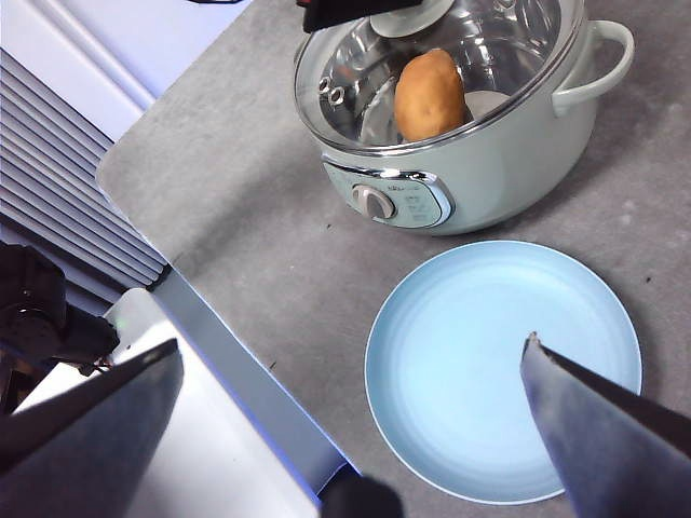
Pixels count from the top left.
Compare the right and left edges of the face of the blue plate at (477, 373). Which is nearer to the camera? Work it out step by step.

Normal (right, down, forward): x=-0.42, y=-0.45, z=-0.79
Result: Right.

